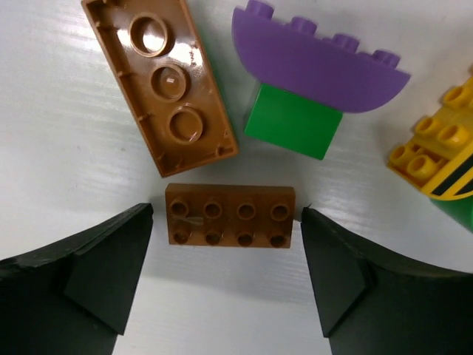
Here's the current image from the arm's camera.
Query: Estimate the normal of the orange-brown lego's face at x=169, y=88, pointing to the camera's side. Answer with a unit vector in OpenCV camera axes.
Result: (-0.09, 0.38, -0.92)
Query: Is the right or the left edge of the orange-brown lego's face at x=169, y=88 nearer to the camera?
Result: right
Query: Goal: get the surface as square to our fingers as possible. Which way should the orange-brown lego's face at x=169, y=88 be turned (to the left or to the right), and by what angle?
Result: turn it 5° right
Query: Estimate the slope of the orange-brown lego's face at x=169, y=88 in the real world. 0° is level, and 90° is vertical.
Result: 4°
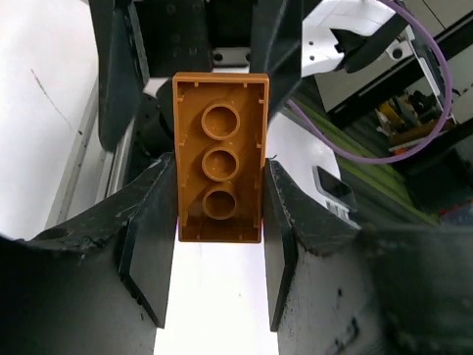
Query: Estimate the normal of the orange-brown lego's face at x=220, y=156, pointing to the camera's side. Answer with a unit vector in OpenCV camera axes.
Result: (0.02, 0.42, -0.91)
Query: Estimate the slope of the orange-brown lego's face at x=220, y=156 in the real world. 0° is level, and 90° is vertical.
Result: 70°
